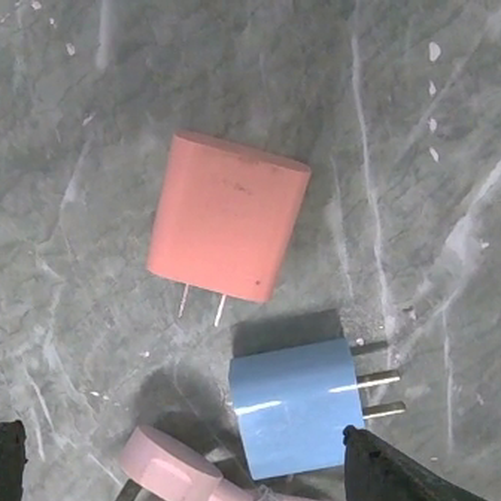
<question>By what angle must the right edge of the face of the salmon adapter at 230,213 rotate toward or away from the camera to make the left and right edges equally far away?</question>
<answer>turn it away from the camera by 3°</answer>
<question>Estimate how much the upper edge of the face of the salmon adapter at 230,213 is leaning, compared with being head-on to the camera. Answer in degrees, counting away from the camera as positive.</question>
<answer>-10</answer>
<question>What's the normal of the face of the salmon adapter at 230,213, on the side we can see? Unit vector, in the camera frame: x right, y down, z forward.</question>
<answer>(-0.03, 0.23, -0.97)</answer>
